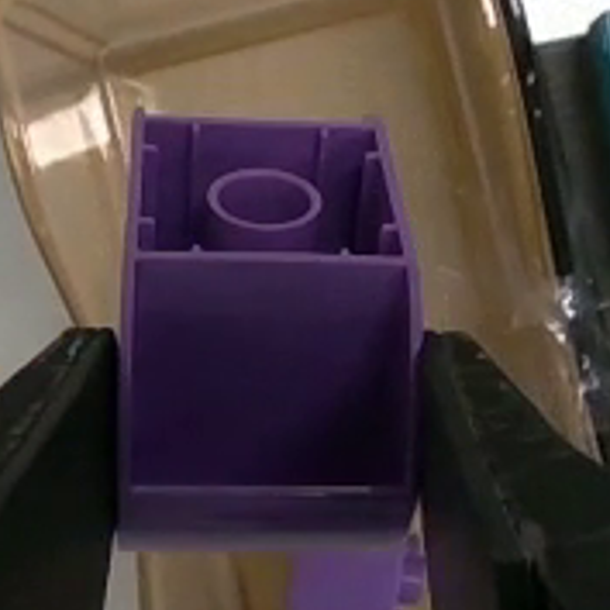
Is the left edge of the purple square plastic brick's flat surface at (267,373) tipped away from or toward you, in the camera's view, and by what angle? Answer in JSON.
{"direction": "toward", "degrees": 3}

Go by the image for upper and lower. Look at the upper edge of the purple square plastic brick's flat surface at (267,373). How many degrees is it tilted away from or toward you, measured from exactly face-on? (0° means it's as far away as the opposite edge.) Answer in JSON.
{"direction": "toward", "degrees": 12}

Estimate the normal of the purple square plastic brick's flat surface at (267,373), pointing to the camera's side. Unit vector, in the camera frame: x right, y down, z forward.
(0.09, 0.15, -0.98)

